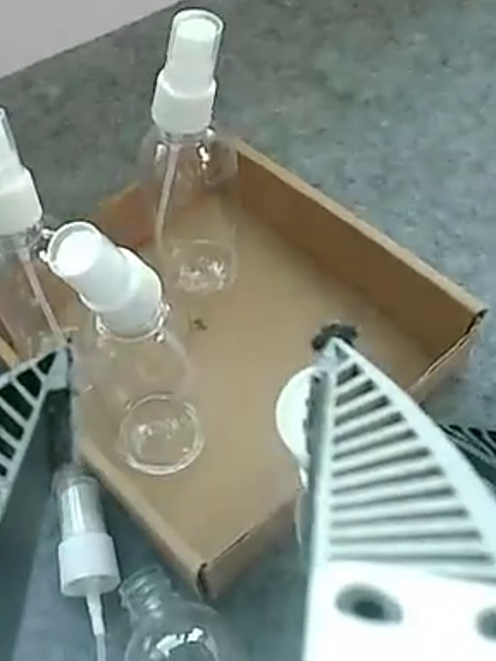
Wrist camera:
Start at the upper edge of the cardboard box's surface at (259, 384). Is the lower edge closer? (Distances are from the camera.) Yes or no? Yes
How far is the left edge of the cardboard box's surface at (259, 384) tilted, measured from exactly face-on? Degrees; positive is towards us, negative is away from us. 1
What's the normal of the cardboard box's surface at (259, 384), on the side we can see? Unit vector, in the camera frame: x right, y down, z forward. [0.00, -0.48, -0.88]
